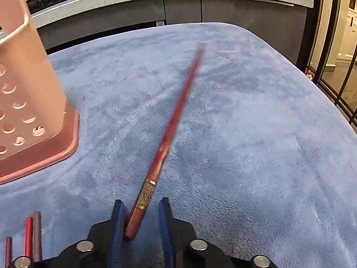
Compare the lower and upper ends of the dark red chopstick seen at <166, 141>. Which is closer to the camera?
the lower end
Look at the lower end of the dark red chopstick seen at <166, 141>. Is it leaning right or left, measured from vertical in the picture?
left
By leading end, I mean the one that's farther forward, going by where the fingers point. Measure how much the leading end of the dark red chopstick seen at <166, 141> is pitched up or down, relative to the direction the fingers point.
41° up
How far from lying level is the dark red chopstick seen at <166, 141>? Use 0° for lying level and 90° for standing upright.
1°
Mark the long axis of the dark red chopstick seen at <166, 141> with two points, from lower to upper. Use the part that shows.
<126, 239> and <202, 44>
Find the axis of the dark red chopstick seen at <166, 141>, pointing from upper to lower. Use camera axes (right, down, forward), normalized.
(-0.25, 0.71, -0.66)
